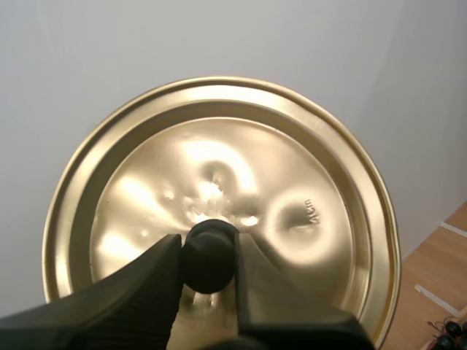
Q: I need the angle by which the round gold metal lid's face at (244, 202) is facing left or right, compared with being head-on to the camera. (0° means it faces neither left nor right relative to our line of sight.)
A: 4° left.
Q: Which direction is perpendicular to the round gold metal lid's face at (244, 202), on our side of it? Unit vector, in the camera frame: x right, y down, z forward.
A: [-0.11, -0.11, -0.99]
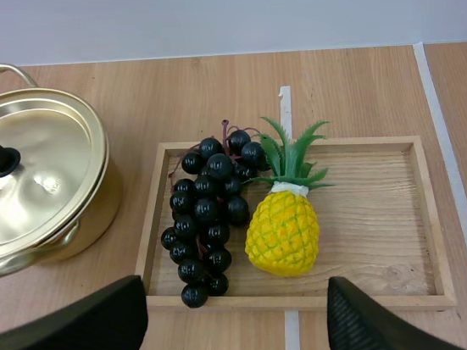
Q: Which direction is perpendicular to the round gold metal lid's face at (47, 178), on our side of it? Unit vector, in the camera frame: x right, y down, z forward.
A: [-0.05, -0.48, -0.88]
